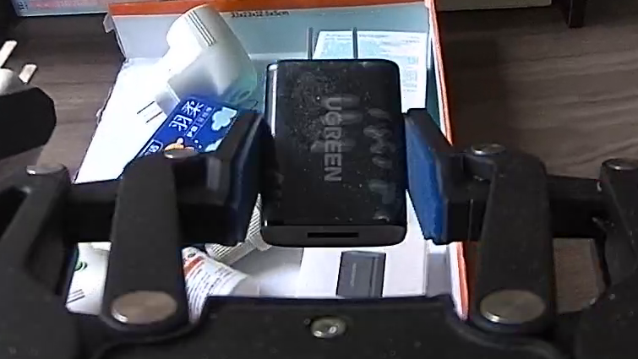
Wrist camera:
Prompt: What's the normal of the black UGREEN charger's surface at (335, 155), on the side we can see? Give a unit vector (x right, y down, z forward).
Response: [-0.03, -0.29, -0.96]

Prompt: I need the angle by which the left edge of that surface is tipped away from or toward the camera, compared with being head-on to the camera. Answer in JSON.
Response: {"direction": "none", "degrees": 0}

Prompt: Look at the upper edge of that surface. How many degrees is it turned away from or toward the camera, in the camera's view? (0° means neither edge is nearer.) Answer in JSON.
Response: {"direction": "away", "degrees": 19}

